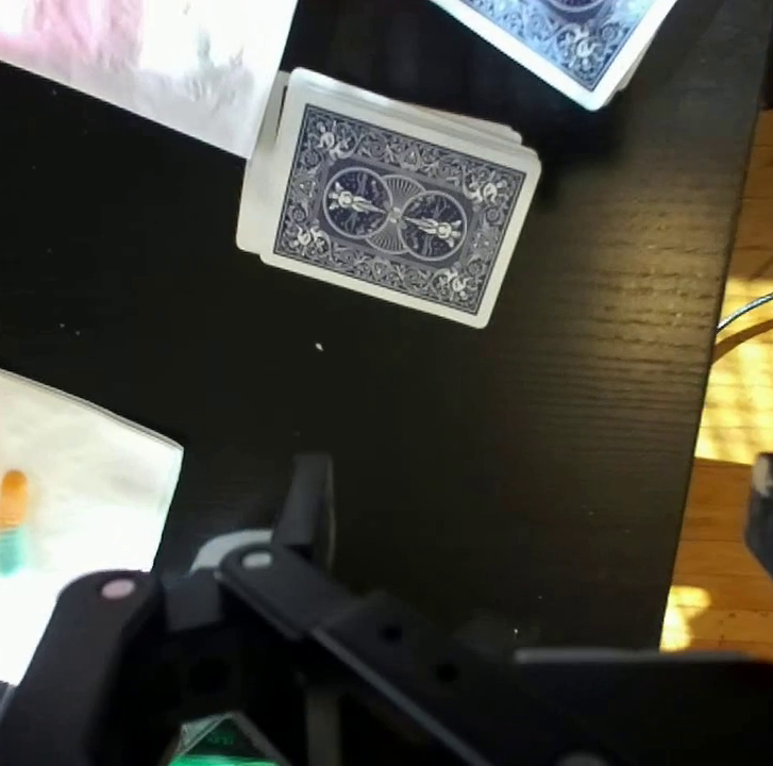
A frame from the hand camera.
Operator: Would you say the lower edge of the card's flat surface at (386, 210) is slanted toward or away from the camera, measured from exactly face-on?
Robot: Away from the camera.
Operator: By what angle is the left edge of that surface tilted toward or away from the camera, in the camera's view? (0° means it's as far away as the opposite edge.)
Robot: Away from the camera by 6°.
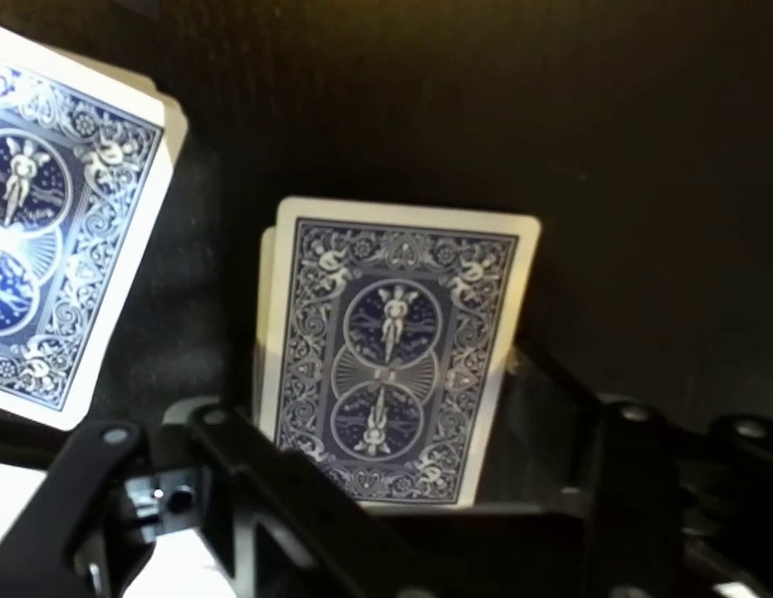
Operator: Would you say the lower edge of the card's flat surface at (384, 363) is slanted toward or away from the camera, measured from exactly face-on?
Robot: Away from the camera.
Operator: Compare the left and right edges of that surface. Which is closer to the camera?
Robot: The left edge.
